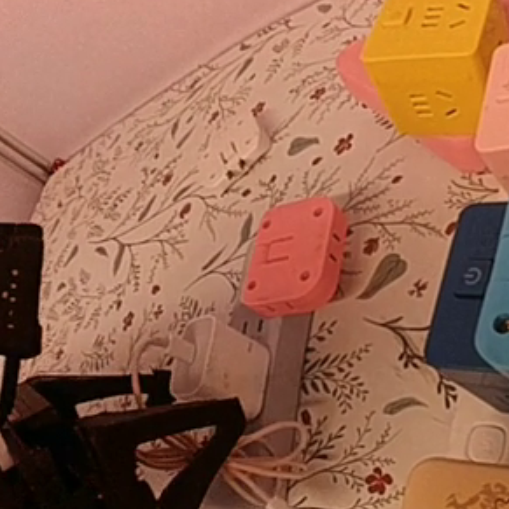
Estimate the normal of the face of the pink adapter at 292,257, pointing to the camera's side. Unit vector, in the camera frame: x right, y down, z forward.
(-0.62, -0.48, -0.62)

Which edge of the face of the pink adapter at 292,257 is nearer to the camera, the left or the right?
The right edge

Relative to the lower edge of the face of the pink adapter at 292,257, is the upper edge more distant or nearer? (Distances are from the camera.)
More distant

